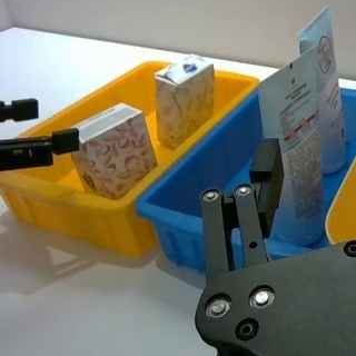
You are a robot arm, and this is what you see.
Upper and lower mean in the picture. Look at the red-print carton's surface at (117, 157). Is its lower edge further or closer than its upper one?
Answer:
further
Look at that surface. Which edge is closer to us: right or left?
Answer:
left
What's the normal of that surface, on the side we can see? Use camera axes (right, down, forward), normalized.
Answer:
(0.61, 0.45, -0.65)
